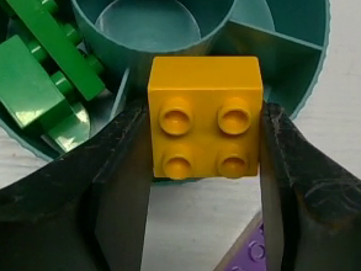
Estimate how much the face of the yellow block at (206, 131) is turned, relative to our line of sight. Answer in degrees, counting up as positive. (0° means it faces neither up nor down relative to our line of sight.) -30
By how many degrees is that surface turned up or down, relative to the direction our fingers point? Up by 29°.
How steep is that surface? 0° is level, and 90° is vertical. 37°.
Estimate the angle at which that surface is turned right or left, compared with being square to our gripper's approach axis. Right by 2°.
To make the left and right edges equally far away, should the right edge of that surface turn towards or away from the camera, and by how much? Turn it away from the camera by 1°.
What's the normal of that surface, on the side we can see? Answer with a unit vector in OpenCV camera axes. [-0.06, 0.51, -0.86]
